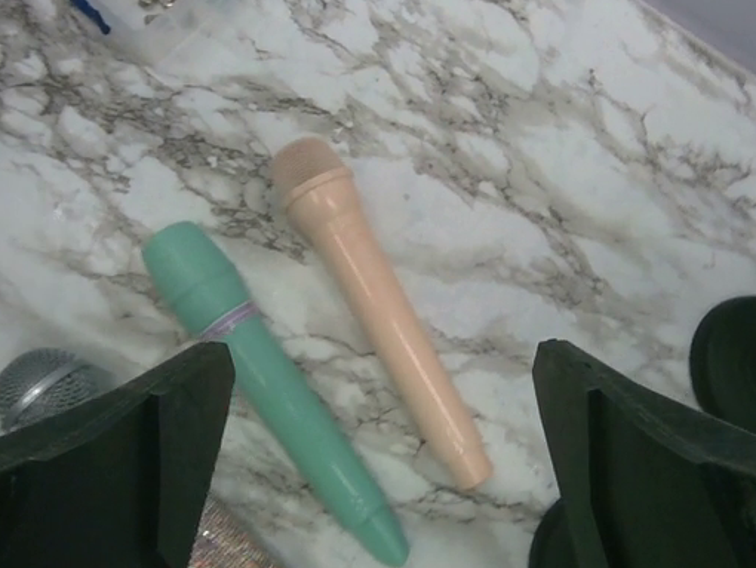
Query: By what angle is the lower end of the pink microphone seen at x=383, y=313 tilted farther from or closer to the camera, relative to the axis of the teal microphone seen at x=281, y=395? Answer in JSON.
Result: {"direction": "farther", "degrees": 2}
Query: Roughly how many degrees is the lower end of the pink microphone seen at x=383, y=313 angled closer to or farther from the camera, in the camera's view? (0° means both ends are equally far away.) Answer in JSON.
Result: {"direction": "farther", "degrees": 5}
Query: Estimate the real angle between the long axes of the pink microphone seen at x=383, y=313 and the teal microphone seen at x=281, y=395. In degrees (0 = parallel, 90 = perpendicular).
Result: 5 deg.
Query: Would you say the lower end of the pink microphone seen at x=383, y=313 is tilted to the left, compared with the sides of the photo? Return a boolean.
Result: False
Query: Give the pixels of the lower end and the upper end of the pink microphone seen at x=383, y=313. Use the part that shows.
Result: x=479, y=484 and x=288, y=145
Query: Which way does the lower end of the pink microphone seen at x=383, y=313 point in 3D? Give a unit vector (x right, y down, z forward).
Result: [0.49, 0.87, 0.03]
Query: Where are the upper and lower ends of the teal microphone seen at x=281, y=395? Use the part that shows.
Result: x=166, y=227 and x=400, y=566
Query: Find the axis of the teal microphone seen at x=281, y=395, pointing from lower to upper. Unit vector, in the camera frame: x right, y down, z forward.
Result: [-0.56, -0.83, 0.01]
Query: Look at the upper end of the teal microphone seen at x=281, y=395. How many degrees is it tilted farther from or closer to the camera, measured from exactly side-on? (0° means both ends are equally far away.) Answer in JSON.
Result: {"direction": "closer", "degrees": 4}
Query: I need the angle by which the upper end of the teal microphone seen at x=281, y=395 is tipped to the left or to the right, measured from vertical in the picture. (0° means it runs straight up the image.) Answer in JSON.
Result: {"direction": "left", "degrees": 35}
